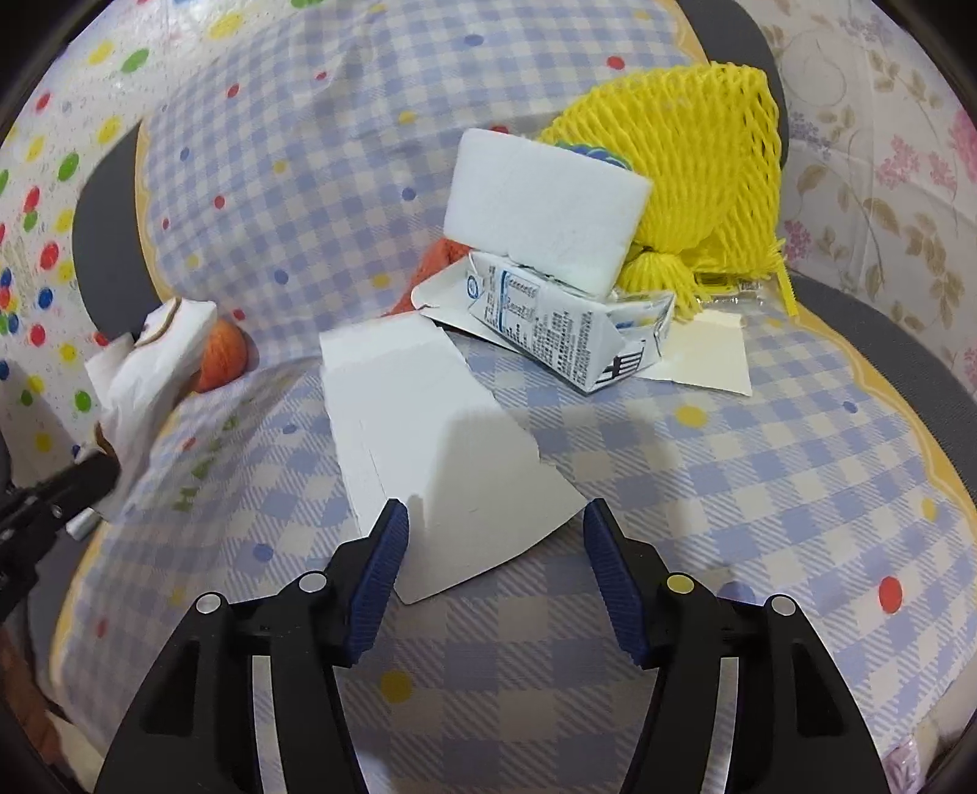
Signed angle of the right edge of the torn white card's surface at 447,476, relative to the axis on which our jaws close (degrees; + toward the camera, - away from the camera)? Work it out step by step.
Normal (right, down, forward): x=-0.07, y=-0.77, z=-0.64
Line between the fingertips: x=1.00, y=0.00, z=-0.01
Result: 4
